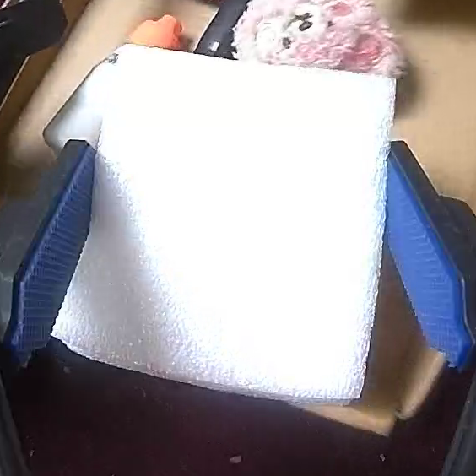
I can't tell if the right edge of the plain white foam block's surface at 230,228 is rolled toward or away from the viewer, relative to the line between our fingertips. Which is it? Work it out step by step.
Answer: Normal (right, down, forward): x=-0.13, y=-0.07, z=-0.99
Line between the fingertips: x=1.00, y=0.00, z=0.02
Result: toward the viewer
